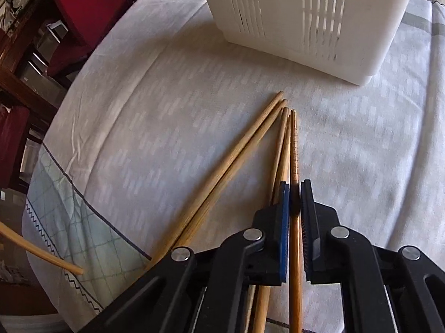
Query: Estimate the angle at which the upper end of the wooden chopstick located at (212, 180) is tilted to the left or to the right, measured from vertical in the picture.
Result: to the right by 37°
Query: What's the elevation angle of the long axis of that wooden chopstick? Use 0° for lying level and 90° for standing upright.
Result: 0°
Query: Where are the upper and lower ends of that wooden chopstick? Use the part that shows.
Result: (282, 92) and (149, 270)
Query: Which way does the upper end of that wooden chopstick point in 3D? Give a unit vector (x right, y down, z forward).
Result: [0.61, -0.79, -0.01]
